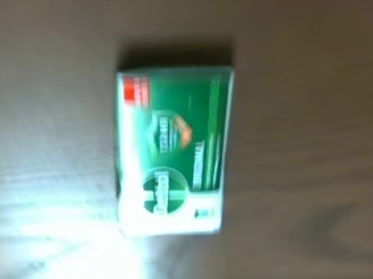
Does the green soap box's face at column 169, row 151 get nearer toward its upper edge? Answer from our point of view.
Yes.
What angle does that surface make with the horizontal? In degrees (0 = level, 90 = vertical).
1°.
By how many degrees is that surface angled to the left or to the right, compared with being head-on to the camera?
Right by 8°.
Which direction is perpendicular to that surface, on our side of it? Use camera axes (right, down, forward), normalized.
(0.17, 0.29, -0.94)
